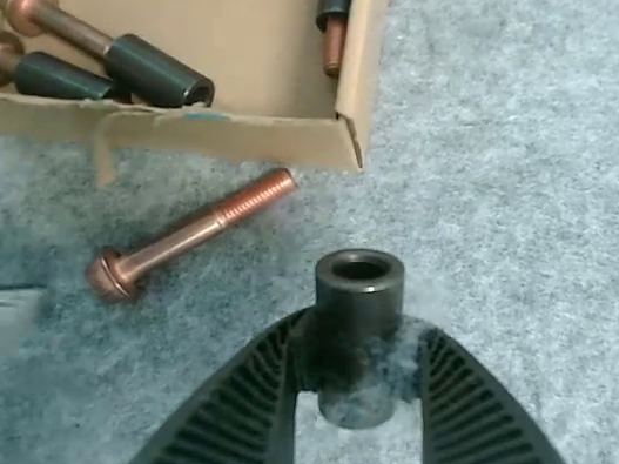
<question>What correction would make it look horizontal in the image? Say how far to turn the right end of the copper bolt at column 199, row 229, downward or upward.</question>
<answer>turn it 29 deg down</answer>
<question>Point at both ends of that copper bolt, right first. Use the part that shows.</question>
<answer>column 292, row 177 and column 93, row 289</answer>
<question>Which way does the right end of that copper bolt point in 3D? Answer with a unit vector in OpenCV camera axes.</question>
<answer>[0.86, -0.51, 0.04]</answer>
